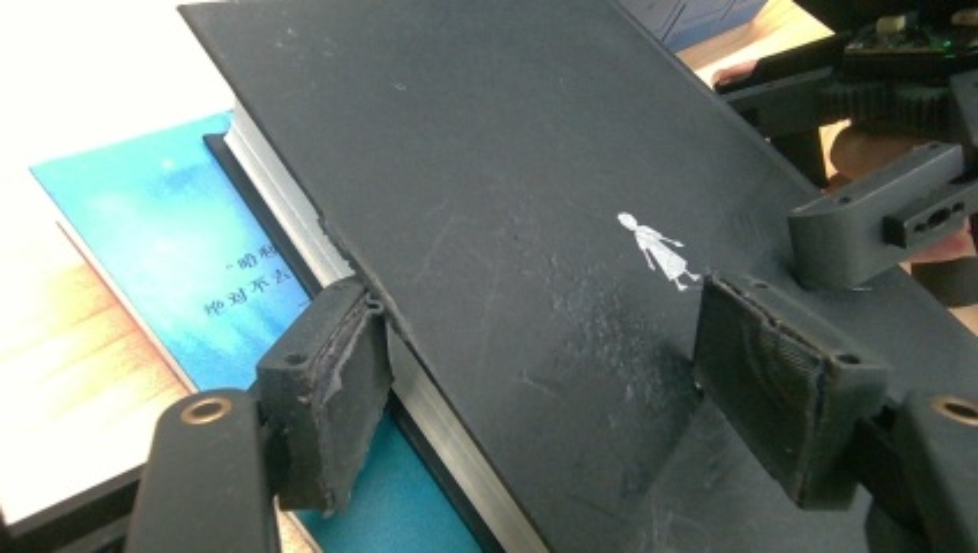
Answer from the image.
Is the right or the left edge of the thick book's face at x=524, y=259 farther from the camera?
The right edge.
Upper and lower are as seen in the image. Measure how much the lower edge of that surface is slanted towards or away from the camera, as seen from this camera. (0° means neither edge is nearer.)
32° towards the camera.
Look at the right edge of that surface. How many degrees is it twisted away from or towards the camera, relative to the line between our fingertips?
16° away from the camera.
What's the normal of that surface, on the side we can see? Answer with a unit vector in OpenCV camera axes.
x=0.28, y=-0.48, z=-0.83
